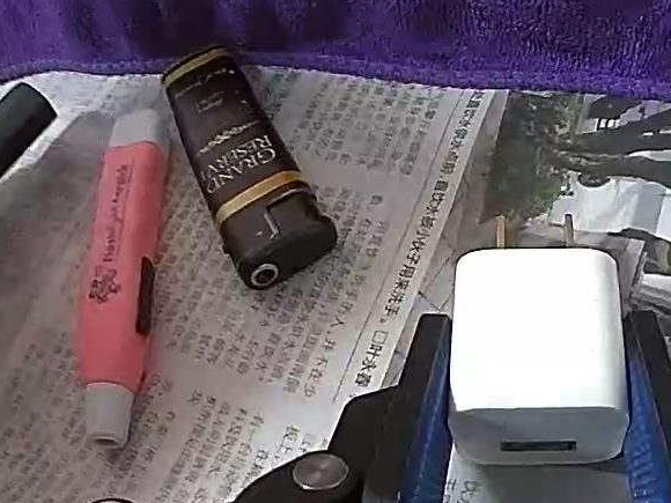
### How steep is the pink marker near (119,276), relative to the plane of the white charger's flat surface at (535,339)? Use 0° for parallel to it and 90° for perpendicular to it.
4 degrees

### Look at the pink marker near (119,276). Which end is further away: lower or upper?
upper

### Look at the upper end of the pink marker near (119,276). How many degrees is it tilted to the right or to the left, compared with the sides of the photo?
7 degrees right

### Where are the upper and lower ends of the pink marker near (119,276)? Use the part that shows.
(147,106) and (106,447)

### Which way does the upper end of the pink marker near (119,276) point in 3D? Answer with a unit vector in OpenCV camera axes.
(-0.04, -0.85, 0.53)

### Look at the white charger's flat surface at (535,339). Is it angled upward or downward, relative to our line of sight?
up

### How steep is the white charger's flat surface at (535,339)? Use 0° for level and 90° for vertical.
1 degree

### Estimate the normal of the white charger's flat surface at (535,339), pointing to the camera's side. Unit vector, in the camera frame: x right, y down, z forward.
(-0.31, -0.55, -0.78)

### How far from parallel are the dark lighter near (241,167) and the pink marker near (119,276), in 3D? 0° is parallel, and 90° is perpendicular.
25 degrees

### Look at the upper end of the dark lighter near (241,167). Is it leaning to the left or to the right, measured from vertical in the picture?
left

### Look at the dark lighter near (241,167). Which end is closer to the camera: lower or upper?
lower

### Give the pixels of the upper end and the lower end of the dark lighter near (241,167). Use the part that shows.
(187,58) and (300,273)

